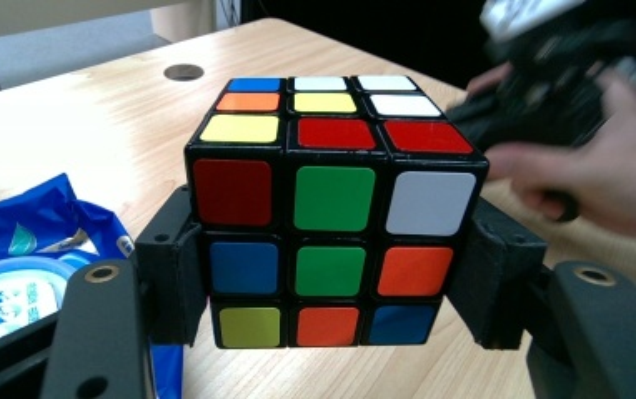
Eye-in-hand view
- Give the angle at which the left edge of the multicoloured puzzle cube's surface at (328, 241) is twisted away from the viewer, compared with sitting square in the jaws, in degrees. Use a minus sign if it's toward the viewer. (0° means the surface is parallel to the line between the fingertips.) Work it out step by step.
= Normal (right, down, forward): x=0.07, y=0.44, z=-0.89
Line between the fingertips: x=1.00, y=0.00, z=0.10
Result: 1
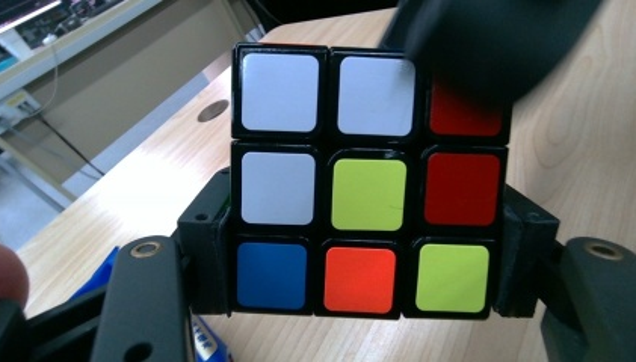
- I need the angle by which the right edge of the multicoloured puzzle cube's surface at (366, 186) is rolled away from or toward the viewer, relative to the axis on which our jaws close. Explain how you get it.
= Normal (right, down, forward): x=-0.04, y=0.10, z=-0.99
Line between the fingertips: x=1.00, y=0.00, z=0.01
Result: 3 degrees toward the viewer
